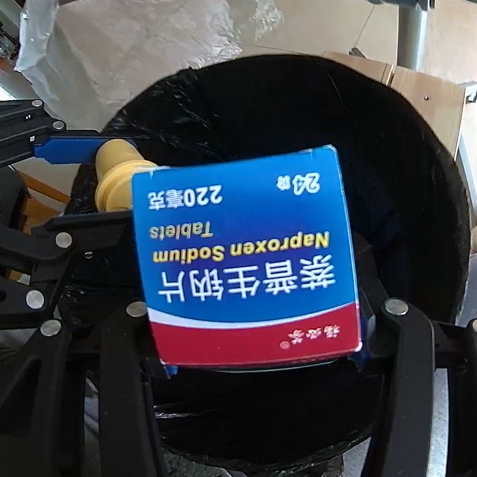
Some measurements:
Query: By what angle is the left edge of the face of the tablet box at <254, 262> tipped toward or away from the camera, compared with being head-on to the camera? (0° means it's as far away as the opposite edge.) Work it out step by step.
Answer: Normal (right, down, forward): x=-0.10, y=-0.02, z=-0.99
Result: 3° away
